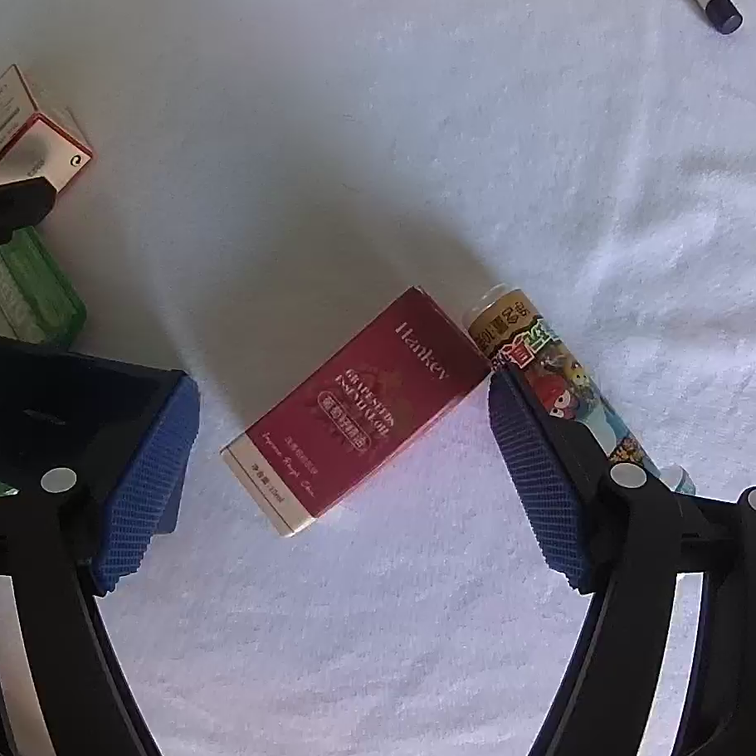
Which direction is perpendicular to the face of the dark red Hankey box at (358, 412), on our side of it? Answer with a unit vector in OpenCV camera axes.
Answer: x=-0.14, y=-0.05, z=-0.99
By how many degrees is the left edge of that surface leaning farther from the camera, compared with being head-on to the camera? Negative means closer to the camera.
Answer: 10
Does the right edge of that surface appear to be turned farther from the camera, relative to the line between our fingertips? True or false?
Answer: False.
